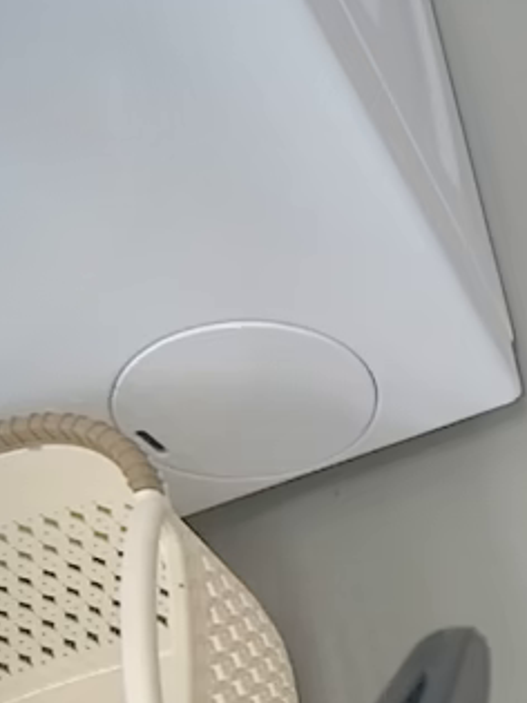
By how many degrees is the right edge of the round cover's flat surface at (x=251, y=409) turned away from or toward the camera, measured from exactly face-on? 6° away from the camera
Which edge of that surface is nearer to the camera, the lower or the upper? The upper edge
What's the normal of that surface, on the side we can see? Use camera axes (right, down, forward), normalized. x=0.07, y=0.75, z=-0.66
